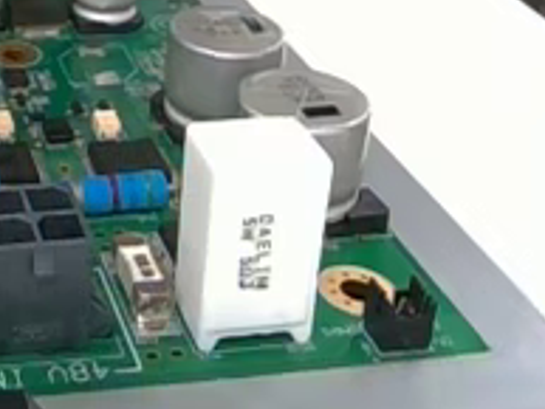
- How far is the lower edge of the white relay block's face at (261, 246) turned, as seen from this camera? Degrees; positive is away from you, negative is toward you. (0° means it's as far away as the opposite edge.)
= 33
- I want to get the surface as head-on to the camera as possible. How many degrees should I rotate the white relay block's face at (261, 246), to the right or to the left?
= Turn it left by 22 degrees
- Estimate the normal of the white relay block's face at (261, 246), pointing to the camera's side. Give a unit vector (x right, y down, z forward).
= [0.33, 0.49, -0.81]
